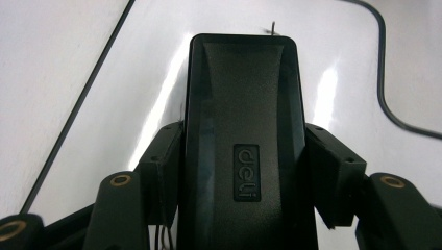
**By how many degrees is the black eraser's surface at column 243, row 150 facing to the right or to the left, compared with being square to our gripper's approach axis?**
to the right by 2°

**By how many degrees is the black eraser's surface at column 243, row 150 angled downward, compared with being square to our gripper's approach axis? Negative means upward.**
-35

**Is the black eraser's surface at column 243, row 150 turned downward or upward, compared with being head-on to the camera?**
upward

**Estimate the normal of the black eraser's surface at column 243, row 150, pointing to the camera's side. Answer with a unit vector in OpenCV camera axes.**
(0.03, -0.31, -0.95)

